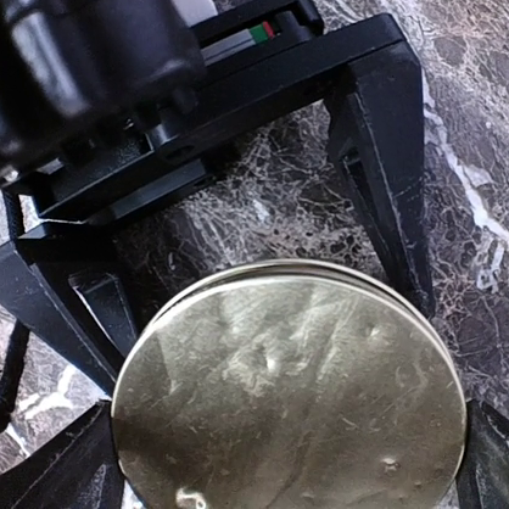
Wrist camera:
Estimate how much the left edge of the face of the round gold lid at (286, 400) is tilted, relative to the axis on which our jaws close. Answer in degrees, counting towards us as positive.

-2

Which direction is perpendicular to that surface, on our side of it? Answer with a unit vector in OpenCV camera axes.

x=-0.13, y=-0.10, z=-0.99

